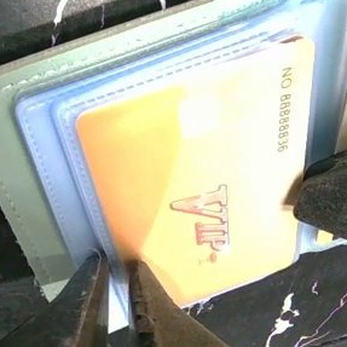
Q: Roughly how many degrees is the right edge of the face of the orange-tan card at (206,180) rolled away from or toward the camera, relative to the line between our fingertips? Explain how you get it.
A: Normal (right, down, forward): (0.34, 0.55, -0.76)
Line between the fingertips: (1.00, 0.01, 0.09)
Result: Away by 15 deg.
